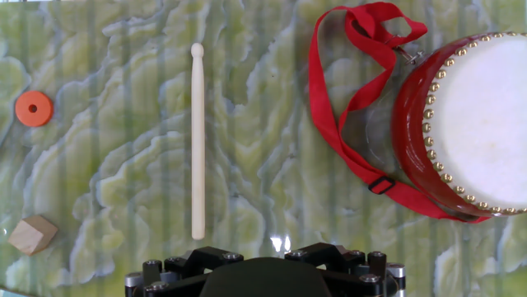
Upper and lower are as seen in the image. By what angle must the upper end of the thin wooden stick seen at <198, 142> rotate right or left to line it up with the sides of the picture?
0 deg
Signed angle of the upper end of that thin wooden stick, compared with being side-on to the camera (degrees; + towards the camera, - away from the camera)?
0
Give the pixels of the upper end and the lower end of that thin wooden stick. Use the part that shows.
<197, 43> and <198, 239>
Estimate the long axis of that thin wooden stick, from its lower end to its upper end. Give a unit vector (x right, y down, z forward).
x=0.00, y=-1.00, z=-0.01
